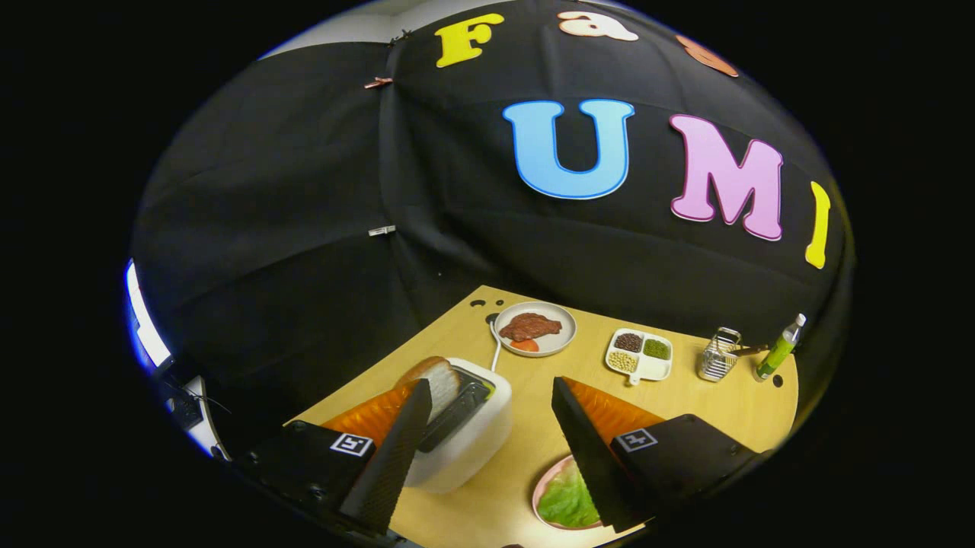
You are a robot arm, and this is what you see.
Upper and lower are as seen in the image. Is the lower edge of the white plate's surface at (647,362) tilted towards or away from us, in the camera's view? Towards
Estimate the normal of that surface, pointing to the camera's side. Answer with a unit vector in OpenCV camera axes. x=-0.10, y=-0.89, z=-0.44
